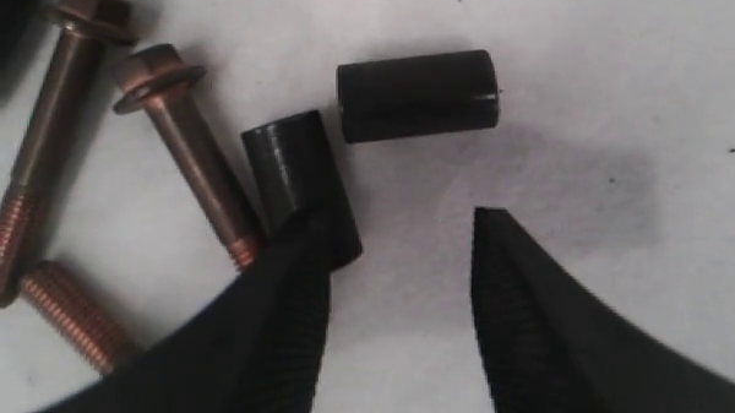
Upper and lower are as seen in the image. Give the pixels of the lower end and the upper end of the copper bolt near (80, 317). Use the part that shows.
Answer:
(126, 366) and (34, 267)
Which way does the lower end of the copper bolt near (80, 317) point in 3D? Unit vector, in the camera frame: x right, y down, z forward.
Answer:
[0.73, 0.68, -0.04]
